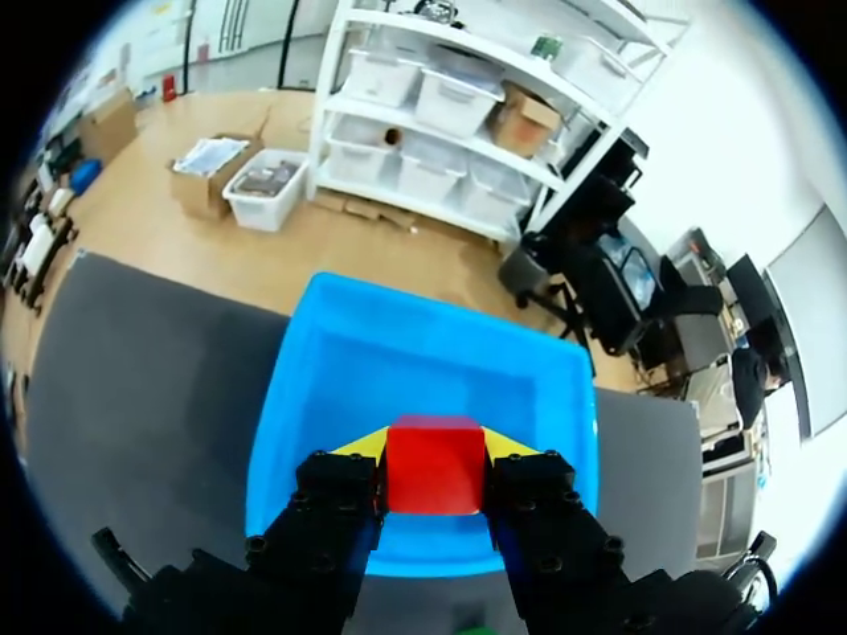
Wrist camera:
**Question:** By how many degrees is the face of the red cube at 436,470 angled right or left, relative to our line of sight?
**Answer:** Left by 1°.

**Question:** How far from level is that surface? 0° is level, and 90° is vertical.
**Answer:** 23°.

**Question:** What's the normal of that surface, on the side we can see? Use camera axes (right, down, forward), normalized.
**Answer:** (-0.06, -0.34, -0.94)

